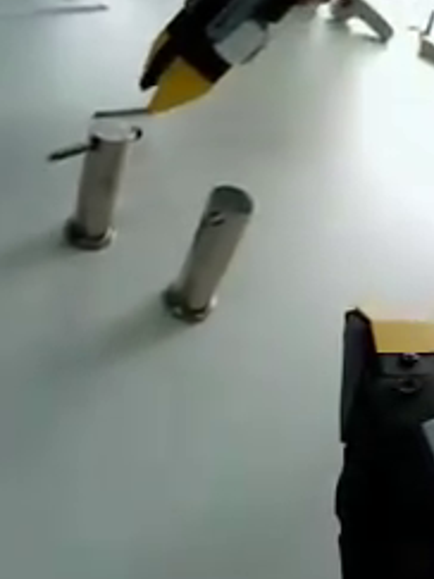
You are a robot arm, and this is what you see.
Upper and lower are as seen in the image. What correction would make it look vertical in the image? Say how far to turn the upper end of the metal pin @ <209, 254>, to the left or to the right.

turn it 23 degrees to the left

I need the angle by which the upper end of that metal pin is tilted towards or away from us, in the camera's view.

40 degrees towards us

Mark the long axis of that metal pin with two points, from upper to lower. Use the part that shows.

<236, 188> and <181, 318>

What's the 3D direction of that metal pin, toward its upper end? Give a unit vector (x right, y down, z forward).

(0.31, -0.67, -0.67)

